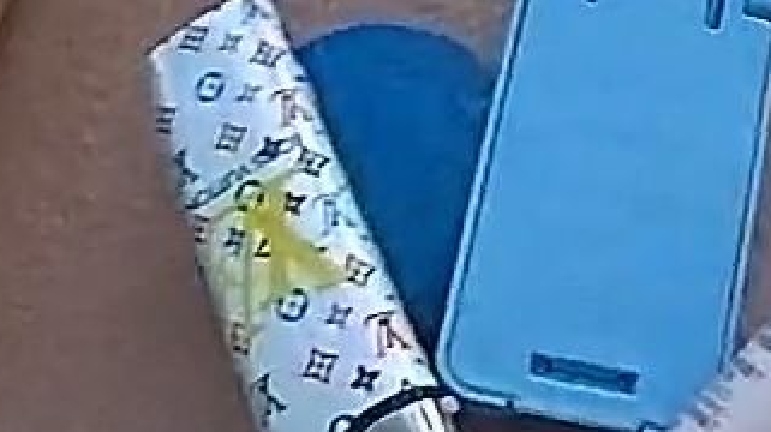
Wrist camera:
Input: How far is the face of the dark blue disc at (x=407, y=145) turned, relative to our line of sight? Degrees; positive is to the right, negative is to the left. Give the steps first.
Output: Normal (right, down, forward): x=-0.40, y=-0.38, z=-0.83
Result: -25
